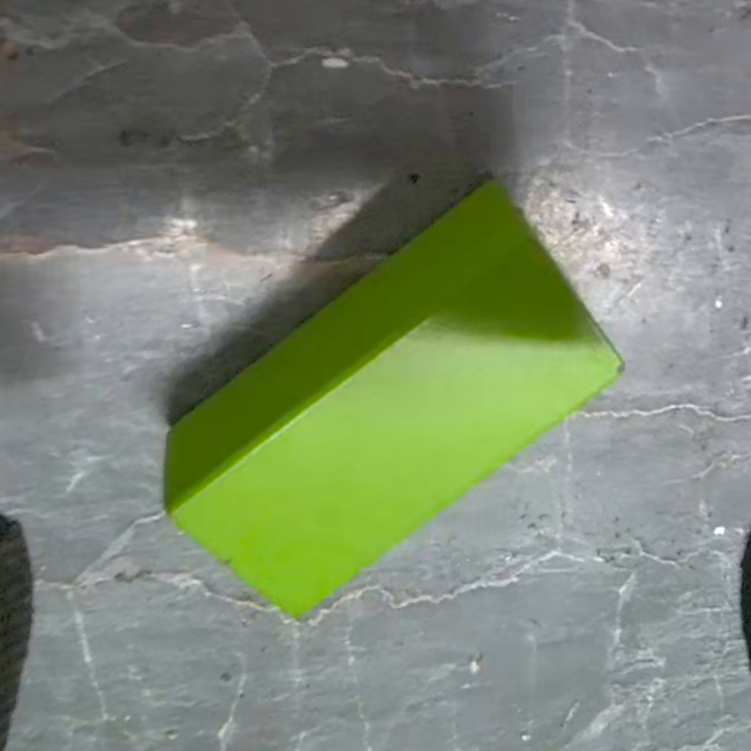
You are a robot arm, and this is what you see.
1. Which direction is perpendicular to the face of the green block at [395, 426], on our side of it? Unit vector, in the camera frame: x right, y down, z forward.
(0.18, 0.61, -0.77)
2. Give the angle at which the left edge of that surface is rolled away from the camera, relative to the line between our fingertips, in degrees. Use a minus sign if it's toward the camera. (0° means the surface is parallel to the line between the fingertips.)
-10
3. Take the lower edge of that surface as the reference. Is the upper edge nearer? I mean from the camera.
Yes
